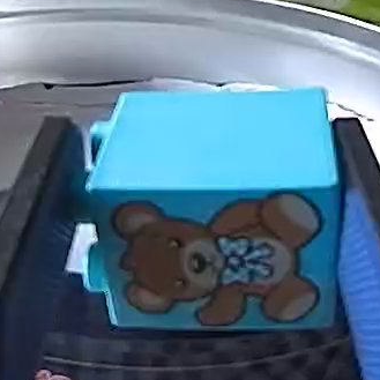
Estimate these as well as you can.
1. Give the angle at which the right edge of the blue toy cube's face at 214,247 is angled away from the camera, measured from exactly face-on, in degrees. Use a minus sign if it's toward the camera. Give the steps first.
Normal (right, down, forward): (-0.11, 0.61, -0.79)
Result: -6
